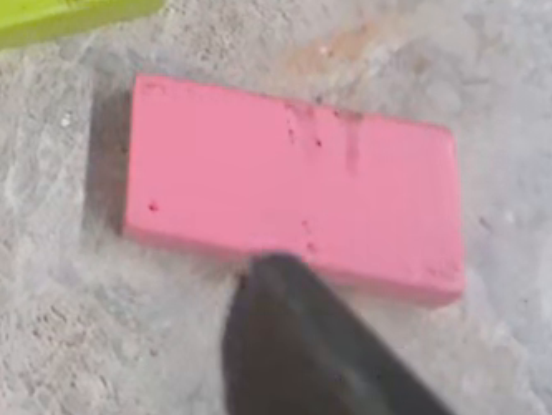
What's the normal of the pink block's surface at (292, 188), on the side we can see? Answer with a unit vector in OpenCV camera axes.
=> (0.18, -0.18, -0.97)
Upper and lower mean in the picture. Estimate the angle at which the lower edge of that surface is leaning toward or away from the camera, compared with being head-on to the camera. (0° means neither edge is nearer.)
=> Toward the camera by 11 degrees.
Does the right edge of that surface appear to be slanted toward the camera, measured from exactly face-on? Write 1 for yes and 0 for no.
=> 0
